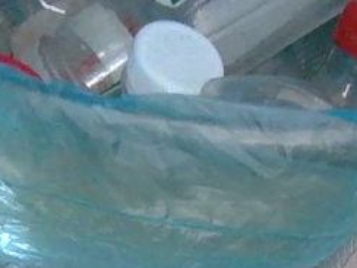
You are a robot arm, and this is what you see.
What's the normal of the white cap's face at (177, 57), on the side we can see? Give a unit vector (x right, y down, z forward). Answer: (0.14, -0.64, -0.76)
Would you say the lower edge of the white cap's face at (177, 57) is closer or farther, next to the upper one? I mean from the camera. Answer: closer
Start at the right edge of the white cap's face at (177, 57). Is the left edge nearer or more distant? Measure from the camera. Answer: nearer
